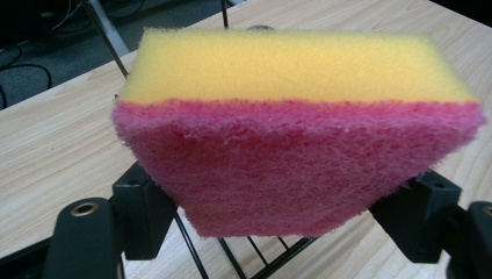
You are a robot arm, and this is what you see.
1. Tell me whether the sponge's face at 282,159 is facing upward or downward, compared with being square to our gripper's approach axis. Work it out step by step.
Normal (right, down, forward): [0.01, 0.86, -0.50]
Fingers: [0.00, -0.30, 0.95]
Result: Down.
